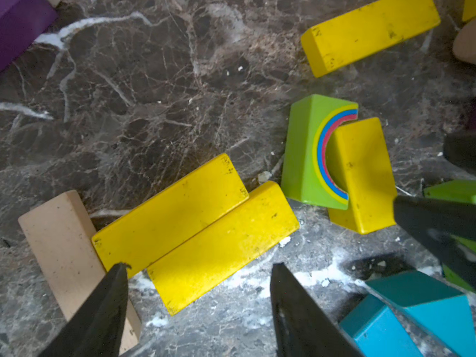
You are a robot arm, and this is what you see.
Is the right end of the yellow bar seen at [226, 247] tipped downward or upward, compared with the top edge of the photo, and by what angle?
Upward by 36 deg.
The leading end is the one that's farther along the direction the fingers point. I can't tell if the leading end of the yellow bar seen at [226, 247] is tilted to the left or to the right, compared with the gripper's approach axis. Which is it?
To the right.
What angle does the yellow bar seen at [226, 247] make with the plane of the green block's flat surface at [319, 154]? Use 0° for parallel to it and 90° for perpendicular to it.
1 deg.
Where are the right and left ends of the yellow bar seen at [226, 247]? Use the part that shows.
[289, 200] and [158, 296]
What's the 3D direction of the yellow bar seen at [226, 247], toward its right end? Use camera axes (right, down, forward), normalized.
x=0.82, y=-0.55, z=0.15
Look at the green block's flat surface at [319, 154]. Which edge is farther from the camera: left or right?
The right edge.
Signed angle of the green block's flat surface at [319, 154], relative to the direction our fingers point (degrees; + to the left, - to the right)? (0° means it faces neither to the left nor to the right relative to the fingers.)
-6
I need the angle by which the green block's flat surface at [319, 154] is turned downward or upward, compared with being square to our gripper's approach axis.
Upward by 30 deg.
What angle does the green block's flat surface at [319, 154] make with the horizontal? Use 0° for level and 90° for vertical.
0 deg.
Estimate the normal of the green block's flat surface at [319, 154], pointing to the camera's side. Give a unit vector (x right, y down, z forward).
x=0.25, y=0.08, z=-0.96
